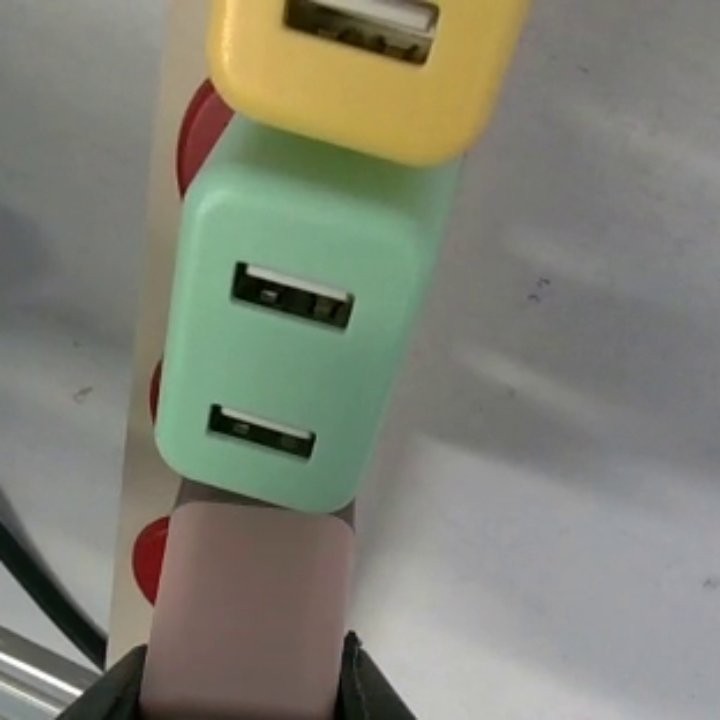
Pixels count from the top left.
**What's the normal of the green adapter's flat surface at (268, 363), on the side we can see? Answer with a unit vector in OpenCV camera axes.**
[-0.17, 0.50, -0.85]

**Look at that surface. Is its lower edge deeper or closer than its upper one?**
Deeper.

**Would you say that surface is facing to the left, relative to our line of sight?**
Yes.

